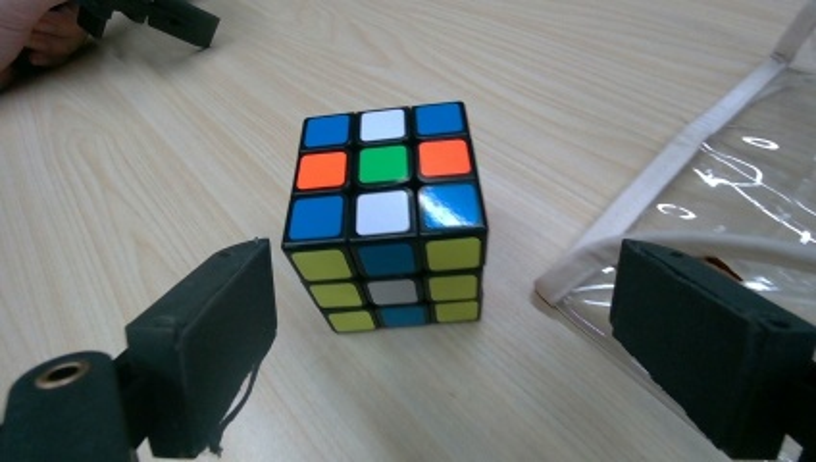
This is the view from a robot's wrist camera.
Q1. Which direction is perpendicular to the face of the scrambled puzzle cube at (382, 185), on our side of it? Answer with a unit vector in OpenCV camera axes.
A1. x=-0.10, y=-0.59, z=-0.80

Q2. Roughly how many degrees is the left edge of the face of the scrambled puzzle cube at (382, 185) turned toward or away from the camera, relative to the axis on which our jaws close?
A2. Away by 6°.

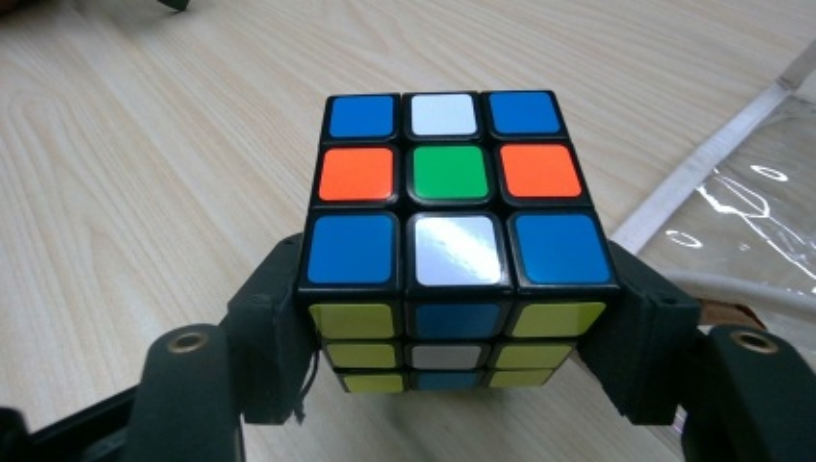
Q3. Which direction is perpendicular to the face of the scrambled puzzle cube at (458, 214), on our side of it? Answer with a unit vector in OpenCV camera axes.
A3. x=-0.06, y=-0.51, z=-0.86

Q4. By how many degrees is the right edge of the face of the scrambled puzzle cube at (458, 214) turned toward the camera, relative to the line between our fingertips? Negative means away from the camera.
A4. 4

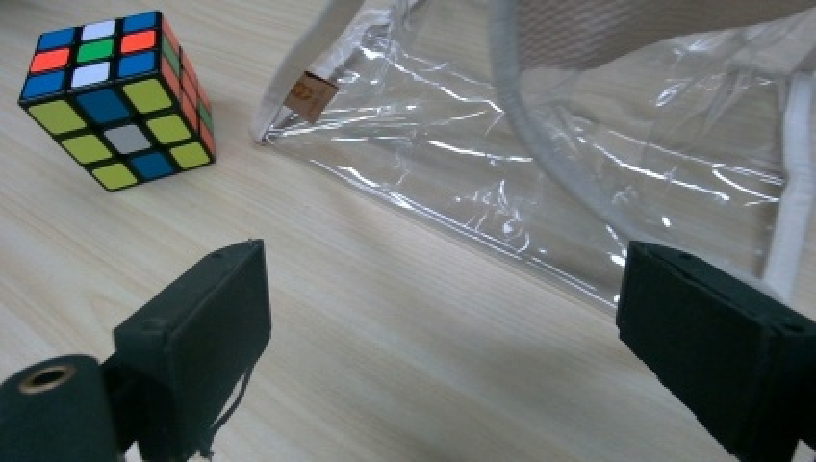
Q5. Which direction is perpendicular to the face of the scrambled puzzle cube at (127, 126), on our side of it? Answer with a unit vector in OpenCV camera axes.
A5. x=0.32, y=0.76, z=-0.56

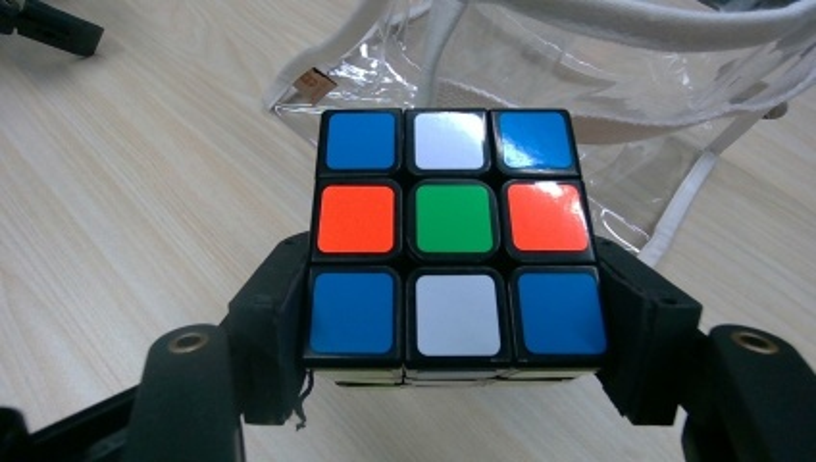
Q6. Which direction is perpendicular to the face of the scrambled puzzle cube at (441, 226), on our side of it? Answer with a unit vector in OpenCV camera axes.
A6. x=-0.02, y=-0.37, z=-0.93

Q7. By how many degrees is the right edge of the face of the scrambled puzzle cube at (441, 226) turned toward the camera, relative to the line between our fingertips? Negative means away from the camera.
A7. 2

